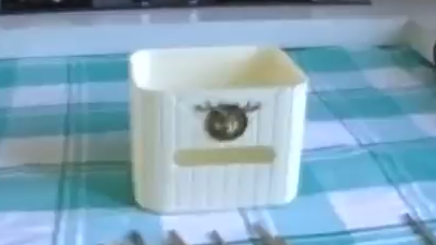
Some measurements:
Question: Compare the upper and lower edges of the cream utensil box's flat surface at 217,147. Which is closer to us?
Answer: upper

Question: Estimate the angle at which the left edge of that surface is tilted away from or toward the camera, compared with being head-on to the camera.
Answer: toward by 11 deg

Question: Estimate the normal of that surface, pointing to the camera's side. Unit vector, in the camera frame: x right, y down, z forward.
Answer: [0.17, 0.40, -0.90]

